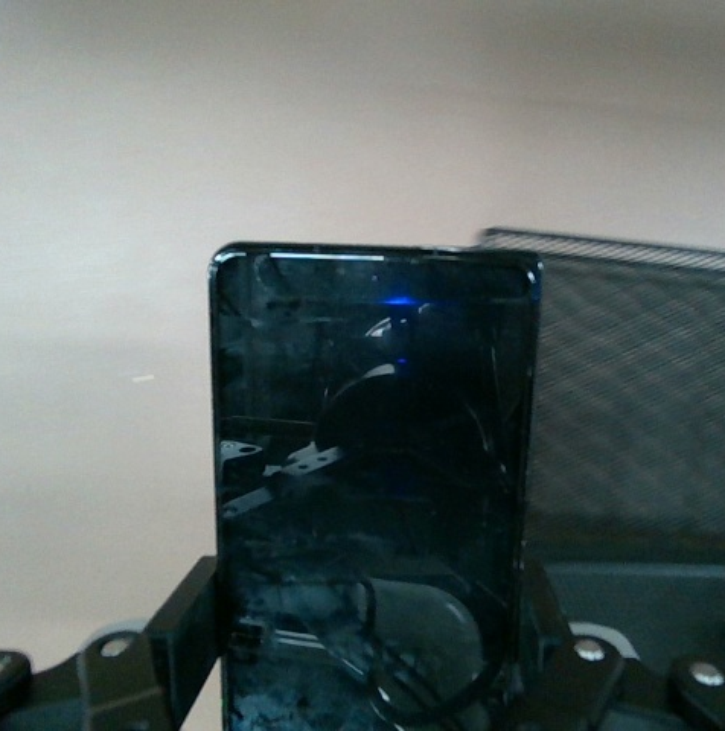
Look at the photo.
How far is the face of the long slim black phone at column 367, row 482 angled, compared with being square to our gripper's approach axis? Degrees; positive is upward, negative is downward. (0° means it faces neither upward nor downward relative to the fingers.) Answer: -4
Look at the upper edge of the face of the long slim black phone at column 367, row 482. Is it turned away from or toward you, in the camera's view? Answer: Toward me
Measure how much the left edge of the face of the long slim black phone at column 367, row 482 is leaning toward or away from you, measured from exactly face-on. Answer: Away from me by 6 degrees
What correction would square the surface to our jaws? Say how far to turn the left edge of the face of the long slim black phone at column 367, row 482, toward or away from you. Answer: Turn it toward me by 2 degrees
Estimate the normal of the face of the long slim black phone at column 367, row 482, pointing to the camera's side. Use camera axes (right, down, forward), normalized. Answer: (-0.11, 0.18, -0.98)
